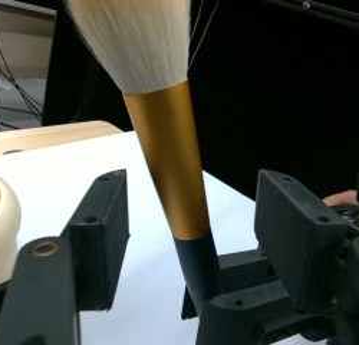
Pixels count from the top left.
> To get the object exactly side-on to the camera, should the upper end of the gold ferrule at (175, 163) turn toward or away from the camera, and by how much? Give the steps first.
Ends: upper (157, 86); lower (192, 239)
Axis, lower to upper (right, down, forward): x=-0.19, y=-0.85, z=-0.50
Result: turn it away from the camera by 30°
